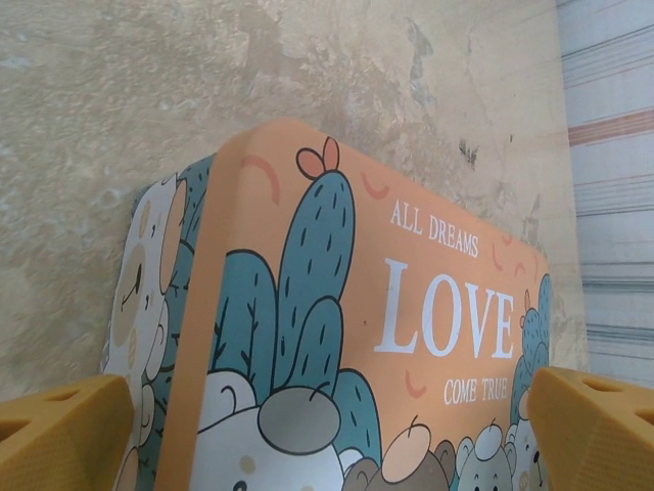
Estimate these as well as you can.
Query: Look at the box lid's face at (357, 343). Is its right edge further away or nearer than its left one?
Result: further away
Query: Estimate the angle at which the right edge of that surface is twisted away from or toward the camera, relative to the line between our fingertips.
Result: 45° away
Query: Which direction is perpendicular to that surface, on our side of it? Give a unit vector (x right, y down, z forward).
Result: [0.70, -0.08, -0.71]
